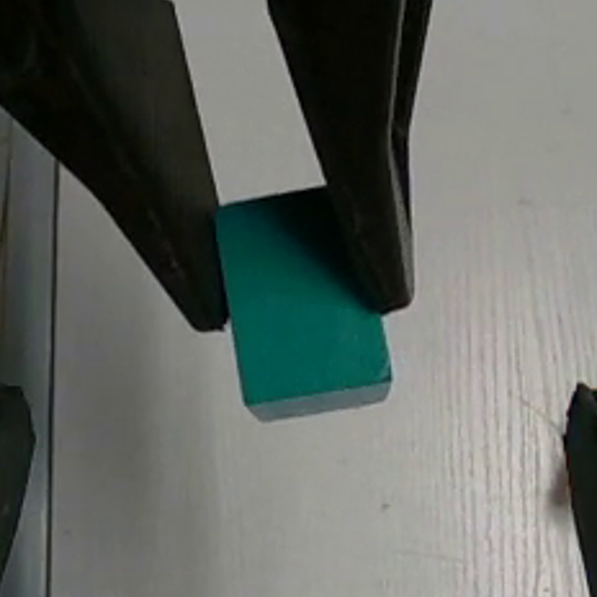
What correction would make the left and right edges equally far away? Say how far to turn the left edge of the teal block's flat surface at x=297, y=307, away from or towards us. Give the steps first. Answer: Normal (right, down, forward): (-0.07, -0.08, -0.99)
Result: Turn it 4° towards us.
